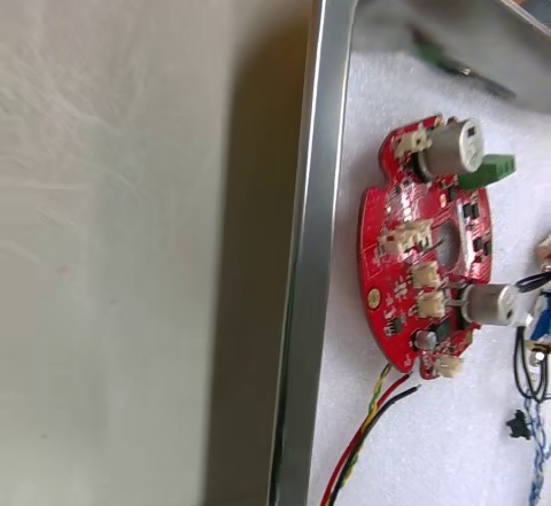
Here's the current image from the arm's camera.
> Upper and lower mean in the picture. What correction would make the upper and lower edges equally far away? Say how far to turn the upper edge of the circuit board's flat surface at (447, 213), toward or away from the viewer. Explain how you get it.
Normal (right, down, forward): (0.65, 0.01, -0.76)
Result: turn it 2° toward the viewer
